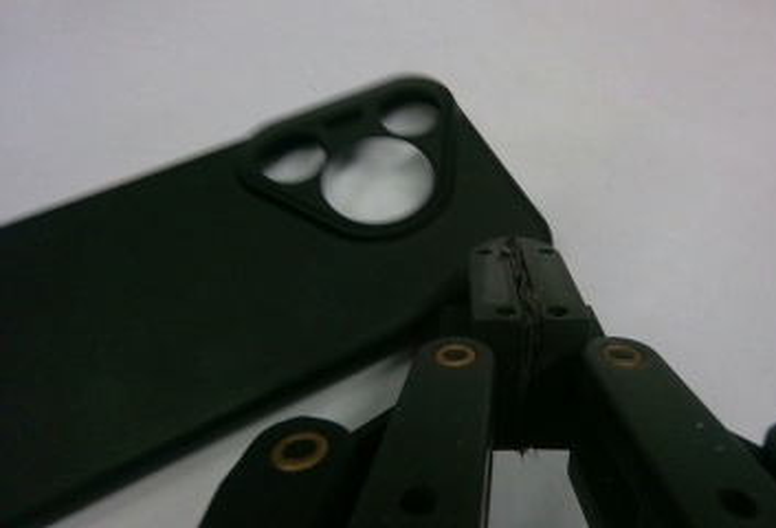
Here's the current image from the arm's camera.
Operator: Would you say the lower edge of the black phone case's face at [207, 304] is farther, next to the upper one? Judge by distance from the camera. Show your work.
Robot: Normal (right, down, forward): x=-0.14, y=-0.48, z=-0.87
Result: No.
